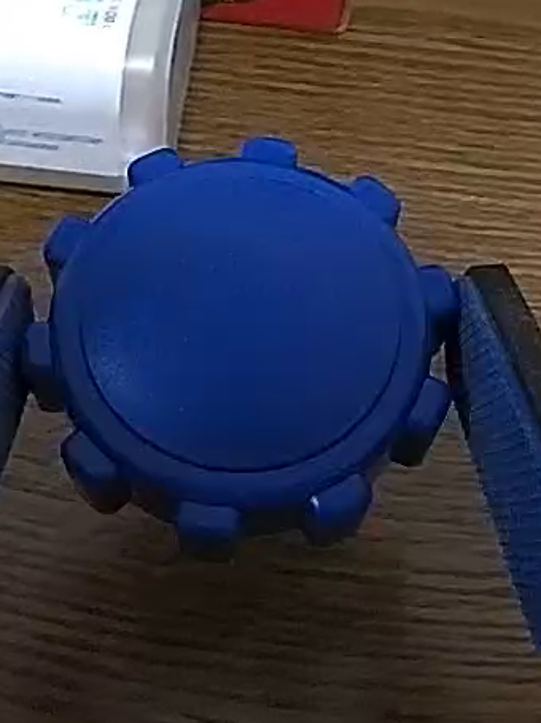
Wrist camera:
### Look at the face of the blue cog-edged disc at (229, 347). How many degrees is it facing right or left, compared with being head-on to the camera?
Right by 1°.

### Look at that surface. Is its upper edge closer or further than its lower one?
Further.

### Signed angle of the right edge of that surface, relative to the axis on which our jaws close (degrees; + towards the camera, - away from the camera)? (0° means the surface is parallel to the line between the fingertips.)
-1

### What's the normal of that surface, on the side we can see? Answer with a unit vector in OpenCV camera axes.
[0.05, -0.27, -0.96]

